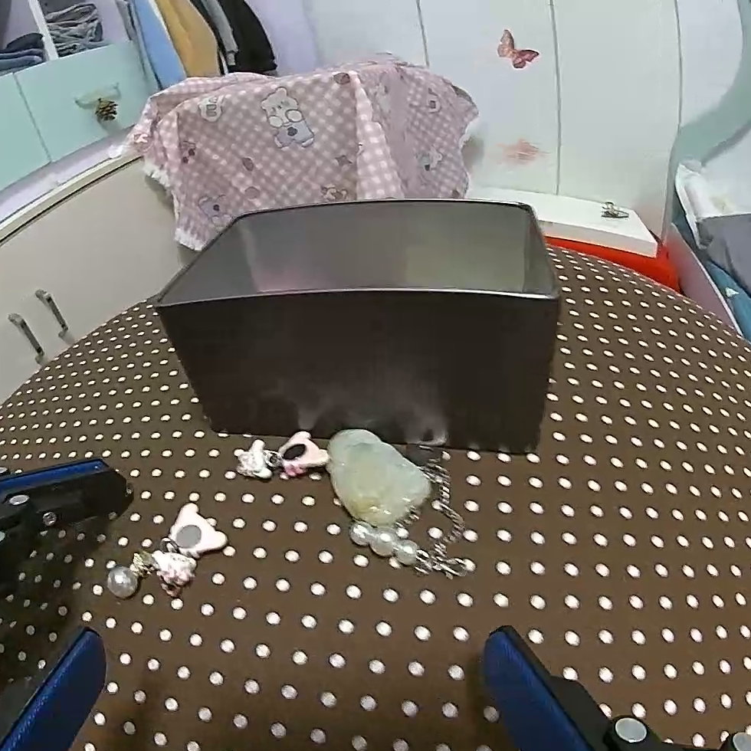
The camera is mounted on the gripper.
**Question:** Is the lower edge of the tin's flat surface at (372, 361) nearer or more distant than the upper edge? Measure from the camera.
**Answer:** More distant.

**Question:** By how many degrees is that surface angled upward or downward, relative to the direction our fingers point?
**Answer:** 41 degrees down.

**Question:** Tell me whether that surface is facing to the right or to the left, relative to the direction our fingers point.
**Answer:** Left.

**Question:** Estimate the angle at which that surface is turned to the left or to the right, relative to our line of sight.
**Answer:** 12 degrees left.

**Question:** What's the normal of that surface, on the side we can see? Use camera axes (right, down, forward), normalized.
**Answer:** (-0.16, 0.62, -0.77)

